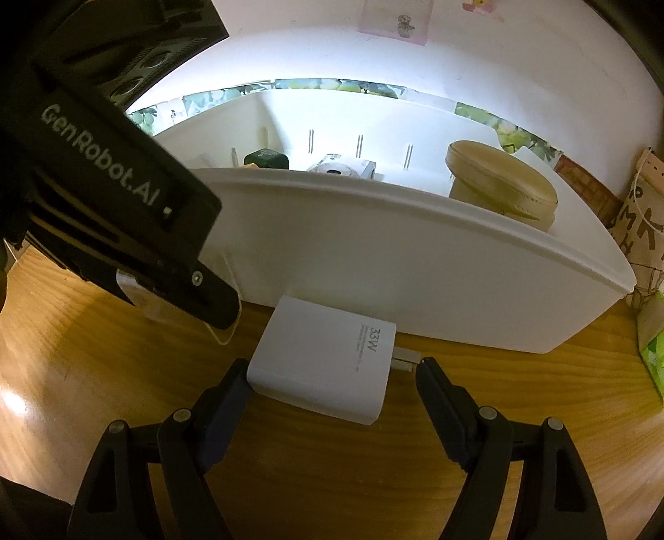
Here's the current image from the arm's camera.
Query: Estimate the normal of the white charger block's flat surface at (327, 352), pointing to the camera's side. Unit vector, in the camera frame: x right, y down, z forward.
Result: x=0.04, y=-0.65, z=-0.76
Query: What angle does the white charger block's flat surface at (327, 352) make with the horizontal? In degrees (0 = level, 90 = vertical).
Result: 2°
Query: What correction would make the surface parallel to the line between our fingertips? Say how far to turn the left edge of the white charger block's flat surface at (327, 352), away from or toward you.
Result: turn it 3° away from me
